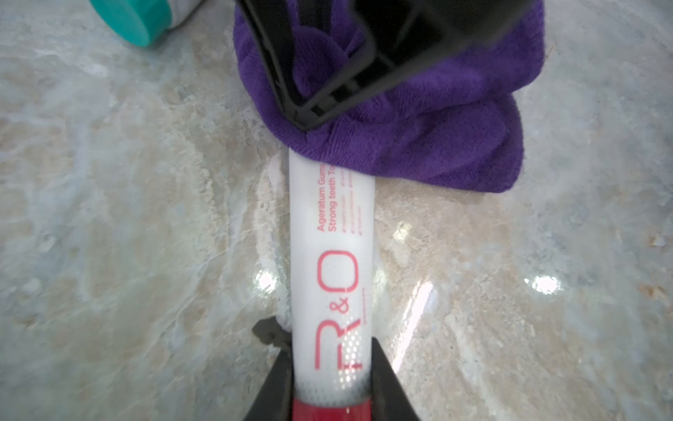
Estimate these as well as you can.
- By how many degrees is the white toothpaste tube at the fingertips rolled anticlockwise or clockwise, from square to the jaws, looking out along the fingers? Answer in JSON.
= {"direction": "anticlockwise", "degrees": 1}
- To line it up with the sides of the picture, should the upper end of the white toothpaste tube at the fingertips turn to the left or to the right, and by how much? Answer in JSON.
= {"turn": "right", "degrees": 1}
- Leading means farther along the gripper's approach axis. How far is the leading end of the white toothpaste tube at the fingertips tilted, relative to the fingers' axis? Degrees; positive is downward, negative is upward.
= -48
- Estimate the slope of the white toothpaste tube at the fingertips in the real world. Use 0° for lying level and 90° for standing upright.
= 1°.
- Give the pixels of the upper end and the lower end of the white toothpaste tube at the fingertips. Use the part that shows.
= <330, 149> and <336, 420>
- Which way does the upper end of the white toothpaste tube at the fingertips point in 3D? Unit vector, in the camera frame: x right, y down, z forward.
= [-0.03, -0.96, 0.26]
